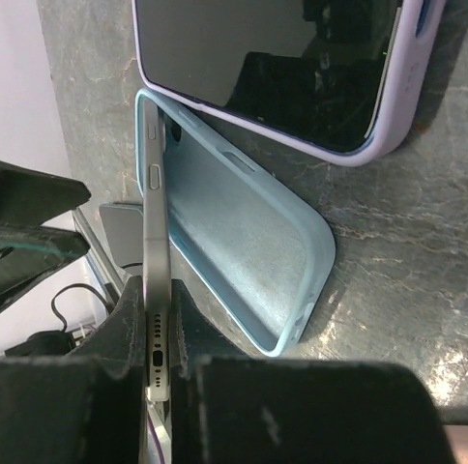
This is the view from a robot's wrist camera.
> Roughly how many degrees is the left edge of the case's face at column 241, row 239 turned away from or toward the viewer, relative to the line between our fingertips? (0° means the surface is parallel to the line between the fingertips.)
64° away from the viewer
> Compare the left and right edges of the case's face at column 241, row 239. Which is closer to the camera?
the right edge
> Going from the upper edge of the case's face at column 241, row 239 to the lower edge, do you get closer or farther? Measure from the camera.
farther
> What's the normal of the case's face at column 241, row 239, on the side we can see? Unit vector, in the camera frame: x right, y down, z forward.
[-0.82, 0.27, -0.51]
